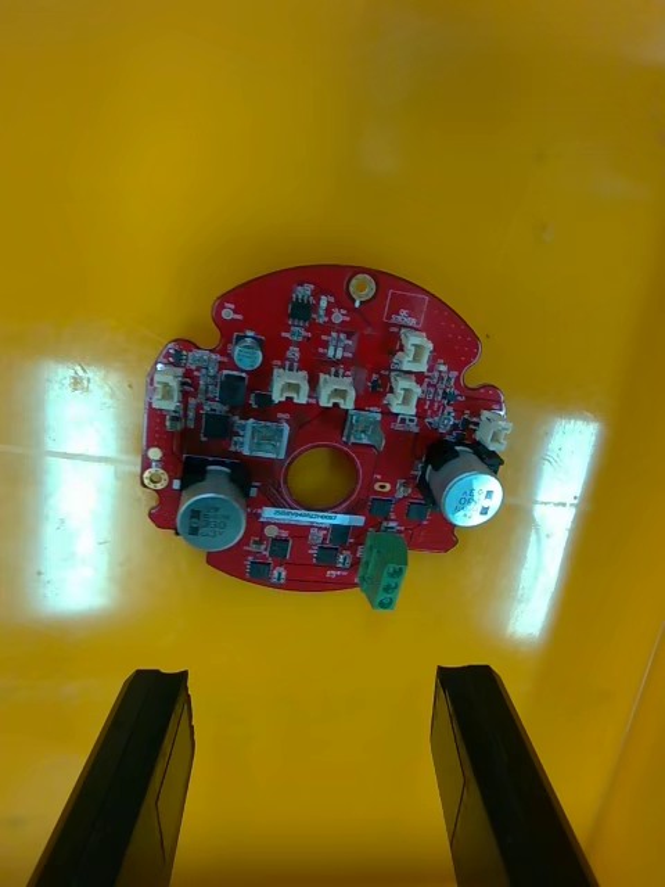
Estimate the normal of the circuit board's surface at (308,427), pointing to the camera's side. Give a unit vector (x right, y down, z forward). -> x=0.15, y=0.42, z=-0.90
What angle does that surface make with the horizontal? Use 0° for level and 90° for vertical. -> 8 deg.
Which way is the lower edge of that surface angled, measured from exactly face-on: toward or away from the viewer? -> Away.
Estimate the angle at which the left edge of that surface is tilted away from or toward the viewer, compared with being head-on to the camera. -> 7 deg toward.
